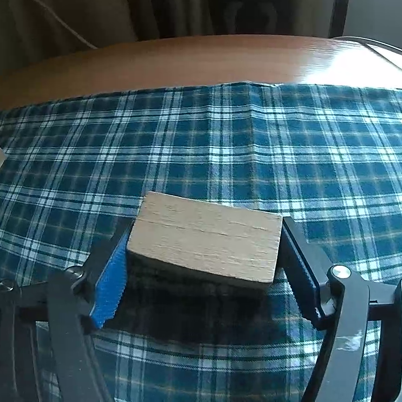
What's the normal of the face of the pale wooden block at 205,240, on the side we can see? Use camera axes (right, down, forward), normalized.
(-0.07, -0.46, -0.89)
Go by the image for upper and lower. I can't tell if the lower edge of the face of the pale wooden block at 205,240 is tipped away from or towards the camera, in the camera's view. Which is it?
Towards
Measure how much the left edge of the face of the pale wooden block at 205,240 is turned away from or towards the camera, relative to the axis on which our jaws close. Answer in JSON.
{"direction": "away", "degrees": 2}
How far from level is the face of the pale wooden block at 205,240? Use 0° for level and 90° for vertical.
3°
